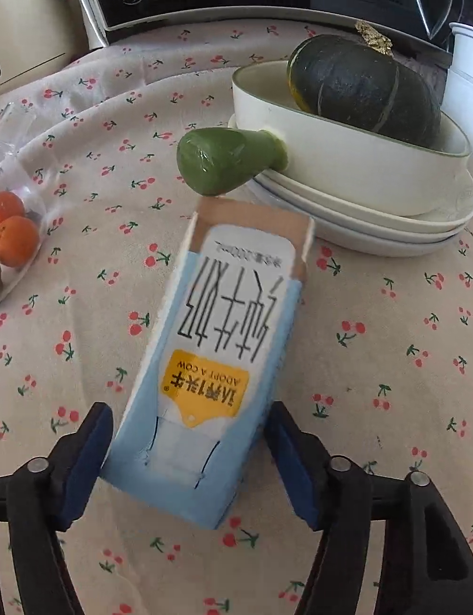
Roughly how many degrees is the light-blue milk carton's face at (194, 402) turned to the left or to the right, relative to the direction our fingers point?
Left by 11 degrees.
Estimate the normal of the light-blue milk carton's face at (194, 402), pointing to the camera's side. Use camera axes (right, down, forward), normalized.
(-0.02, -0.31, -0.95)
